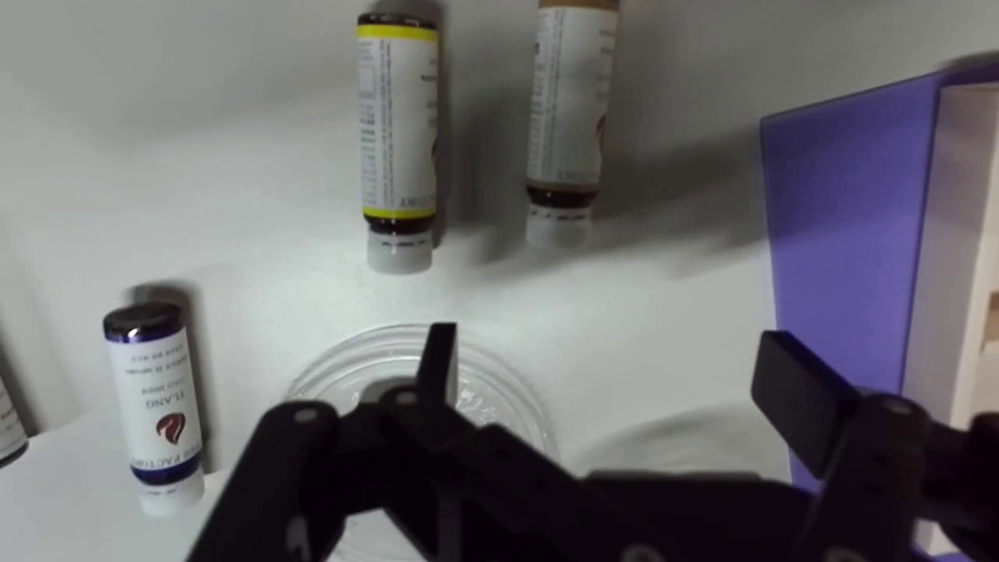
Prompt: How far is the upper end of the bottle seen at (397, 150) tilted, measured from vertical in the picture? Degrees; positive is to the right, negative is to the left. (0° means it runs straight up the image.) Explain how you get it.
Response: Ends: upper (392, 13); lower (403, 273)
Result: -2

